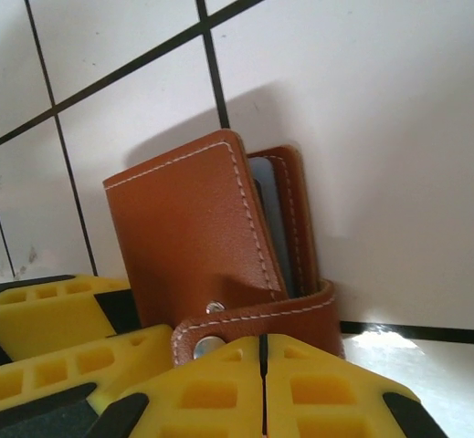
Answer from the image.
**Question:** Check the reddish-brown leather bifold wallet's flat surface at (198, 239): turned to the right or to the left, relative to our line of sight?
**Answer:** To the left

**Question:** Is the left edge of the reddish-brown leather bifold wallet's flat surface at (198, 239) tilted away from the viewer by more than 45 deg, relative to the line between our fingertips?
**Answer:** No

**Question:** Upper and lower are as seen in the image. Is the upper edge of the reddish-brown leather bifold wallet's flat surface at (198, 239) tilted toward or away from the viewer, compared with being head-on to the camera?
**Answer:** Toward the viewer

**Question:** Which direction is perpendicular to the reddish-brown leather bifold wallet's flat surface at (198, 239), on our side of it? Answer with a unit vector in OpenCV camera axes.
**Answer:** [-0.62, 0.21, -0.76]

